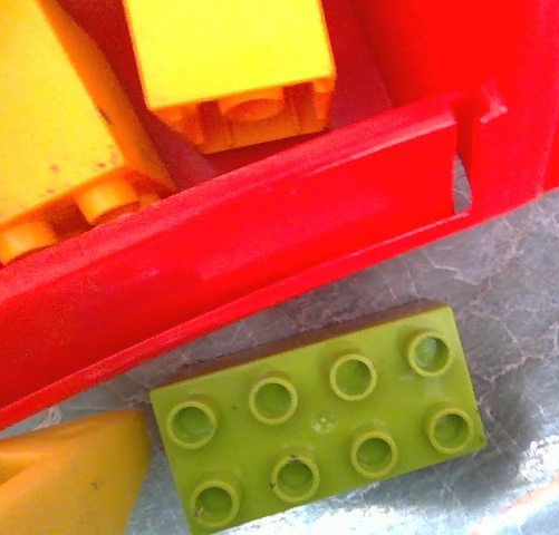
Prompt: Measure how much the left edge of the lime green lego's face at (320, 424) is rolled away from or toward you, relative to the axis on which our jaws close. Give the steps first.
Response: Normal (right, down, forward): x=-0.06, y=0.01, z=-1.00
Line between the fingertips: x=0.98, y=-0.02, z=-0.18
Result: toward by 7°

